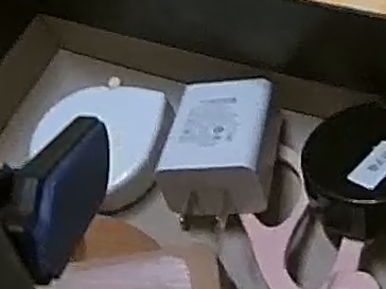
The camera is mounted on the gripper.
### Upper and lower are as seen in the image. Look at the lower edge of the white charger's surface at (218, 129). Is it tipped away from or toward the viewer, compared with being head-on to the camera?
Toward

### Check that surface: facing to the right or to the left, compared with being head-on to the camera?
Left

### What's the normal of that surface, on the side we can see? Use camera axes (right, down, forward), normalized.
x=-0.27, y=-0.72, z=-0.64

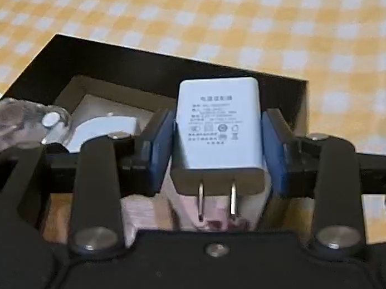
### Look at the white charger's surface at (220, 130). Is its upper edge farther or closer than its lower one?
Farther

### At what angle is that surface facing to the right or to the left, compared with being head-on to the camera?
Left by 5°

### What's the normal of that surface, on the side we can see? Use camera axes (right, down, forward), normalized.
x=-0.12, y=-0.58, z=-0.81

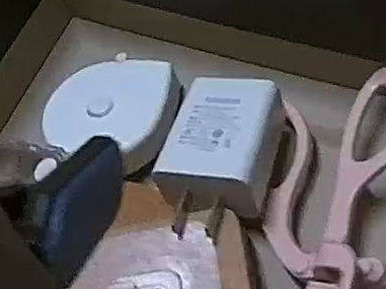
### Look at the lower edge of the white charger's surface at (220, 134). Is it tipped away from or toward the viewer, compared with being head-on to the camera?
Toward

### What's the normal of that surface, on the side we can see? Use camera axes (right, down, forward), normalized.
x=-0.26, y=-0.62, z=-0.74

